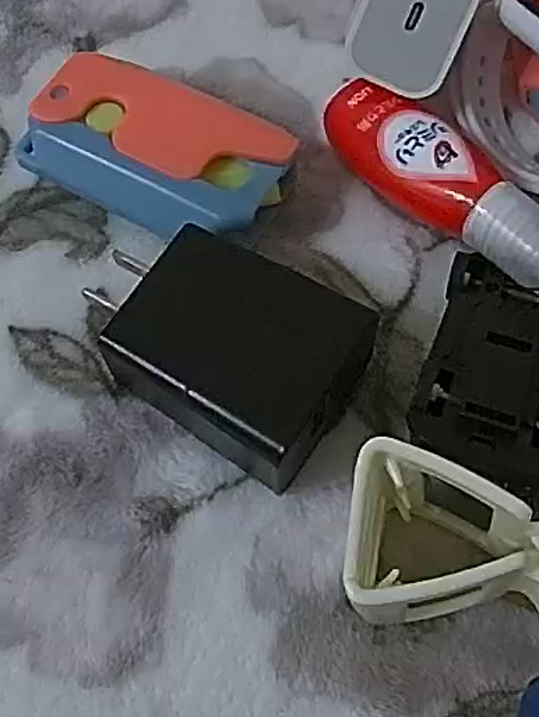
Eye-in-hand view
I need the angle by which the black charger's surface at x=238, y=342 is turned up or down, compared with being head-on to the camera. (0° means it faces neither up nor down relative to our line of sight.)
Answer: Up by 24°.
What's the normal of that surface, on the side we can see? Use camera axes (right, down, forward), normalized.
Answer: (0.01, -0.40, -0.92)
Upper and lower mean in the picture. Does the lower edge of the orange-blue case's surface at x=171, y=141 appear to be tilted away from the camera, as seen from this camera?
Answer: No.
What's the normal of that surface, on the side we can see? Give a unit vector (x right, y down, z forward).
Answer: (0.05, -0.33, -0.94)
